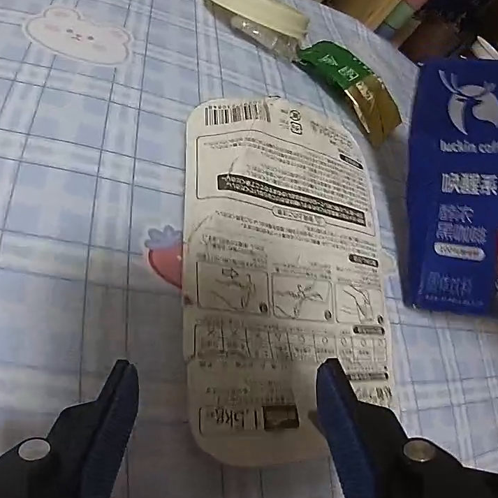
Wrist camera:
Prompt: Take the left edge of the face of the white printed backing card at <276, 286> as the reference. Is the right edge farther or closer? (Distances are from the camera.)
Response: farther

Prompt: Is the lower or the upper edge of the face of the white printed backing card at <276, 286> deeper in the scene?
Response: upper

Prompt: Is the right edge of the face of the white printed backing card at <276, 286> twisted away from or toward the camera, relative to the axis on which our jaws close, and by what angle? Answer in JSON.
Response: {"direction": "away", "degrees": 26}

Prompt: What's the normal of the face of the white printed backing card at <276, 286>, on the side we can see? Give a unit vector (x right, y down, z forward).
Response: [0.50, -0.36, -0.79]

